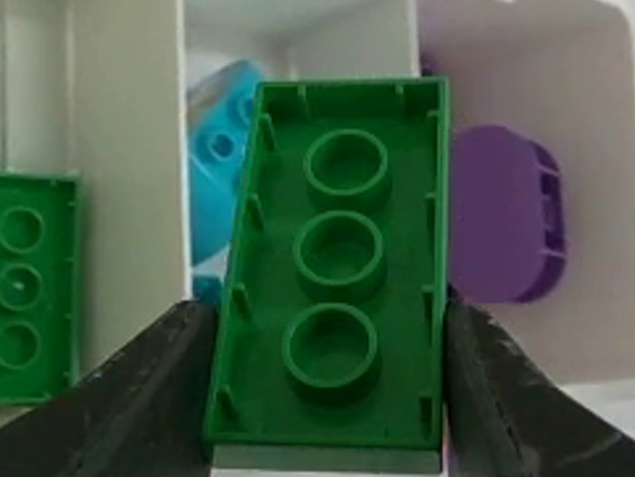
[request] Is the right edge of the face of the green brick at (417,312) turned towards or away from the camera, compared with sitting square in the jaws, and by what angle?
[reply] towards by 3 degrees
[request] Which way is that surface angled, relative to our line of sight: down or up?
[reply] up
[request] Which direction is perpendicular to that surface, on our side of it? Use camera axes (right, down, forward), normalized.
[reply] x=-0.11, y=-0.65, z=-0.76
